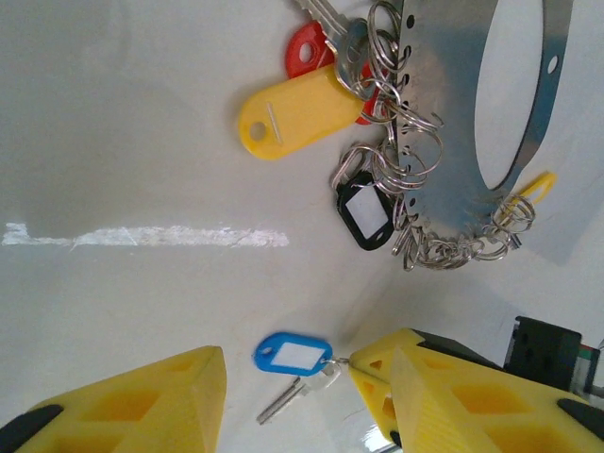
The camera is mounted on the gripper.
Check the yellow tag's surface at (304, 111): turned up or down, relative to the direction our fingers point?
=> down
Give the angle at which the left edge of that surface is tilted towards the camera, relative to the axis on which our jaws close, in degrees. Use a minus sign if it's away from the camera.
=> 32
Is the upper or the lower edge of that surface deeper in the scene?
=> the lower edge
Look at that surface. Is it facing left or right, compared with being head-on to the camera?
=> right
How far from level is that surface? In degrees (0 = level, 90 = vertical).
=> 2°
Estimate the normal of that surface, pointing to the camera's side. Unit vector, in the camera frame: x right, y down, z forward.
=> [0.52, 0.46, -0.72]
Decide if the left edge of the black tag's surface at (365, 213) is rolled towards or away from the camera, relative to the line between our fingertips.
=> towards the camera
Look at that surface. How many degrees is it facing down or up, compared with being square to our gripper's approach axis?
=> down by 11°
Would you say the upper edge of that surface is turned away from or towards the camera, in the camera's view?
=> towards the camera
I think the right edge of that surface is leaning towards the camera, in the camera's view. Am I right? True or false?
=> false
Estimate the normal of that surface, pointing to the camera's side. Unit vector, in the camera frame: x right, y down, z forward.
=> [0.50, 0.51, -0.70]
